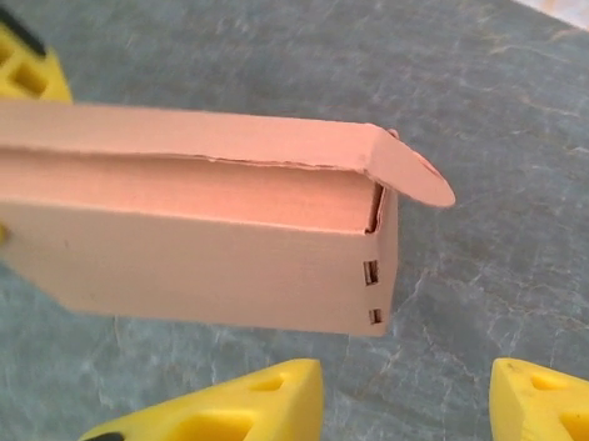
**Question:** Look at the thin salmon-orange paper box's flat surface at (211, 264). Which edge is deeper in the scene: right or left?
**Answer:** The left edge.

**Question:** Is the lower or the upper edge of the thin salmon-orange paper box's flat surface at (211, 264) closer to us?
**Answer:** The upper edge.

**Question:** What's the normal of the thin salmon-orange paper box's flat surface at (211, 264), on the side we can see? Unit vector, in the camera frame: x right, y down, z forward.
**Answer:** x=-0.20, y=0.85, z=-0.50

